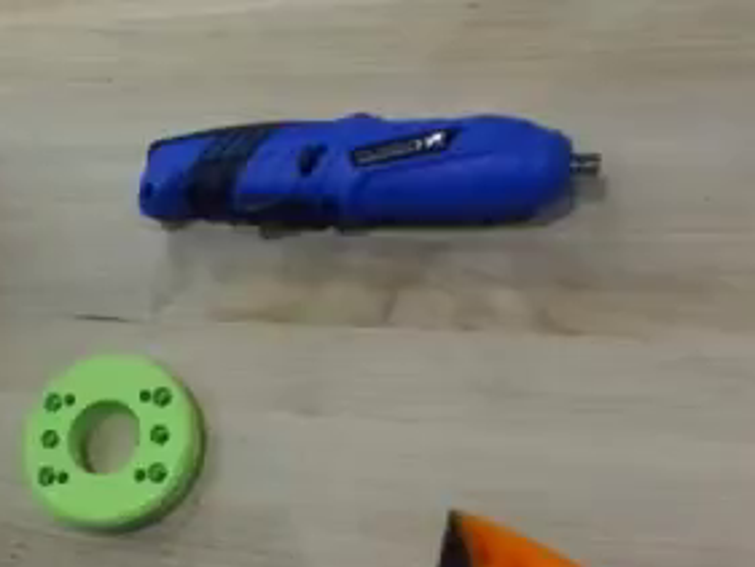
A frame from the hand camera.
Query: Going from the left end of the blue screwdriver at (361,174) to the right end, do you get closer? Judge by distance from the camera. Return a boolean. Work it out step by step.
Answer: Ends: right (599,174); left (140,174)
Axis, left to right (right, down, forward): (0.99, 0.06, -0.15)
Result: True
